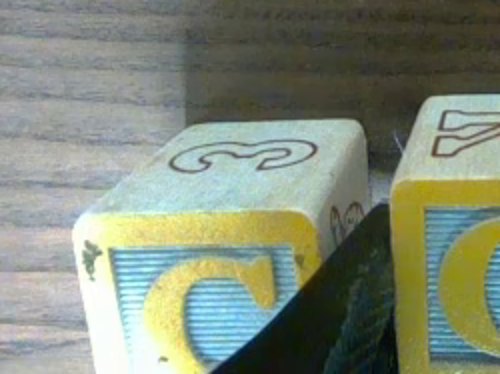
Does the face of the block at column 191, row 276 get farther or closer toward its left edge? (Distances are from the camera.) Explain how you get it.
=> Normal (right, down, forward): (-0.30, 0.38, -0.87)
Result: Farther.
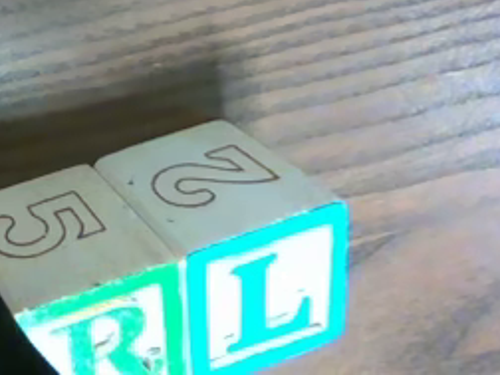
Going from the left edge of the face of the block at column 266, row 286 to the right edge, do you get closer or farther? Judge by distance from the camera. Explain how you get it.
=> Normal (right, down, forward): (0.59, 0.49, -0.64)
Result: Farther.
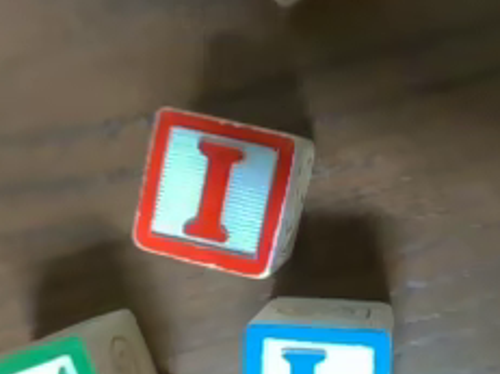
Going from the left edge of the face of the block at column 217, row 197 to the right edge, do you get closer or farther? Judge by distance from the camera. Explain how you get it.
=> Normal (right, down, forward): (-0.22, 0.02, -0.98)
Result: Closer.
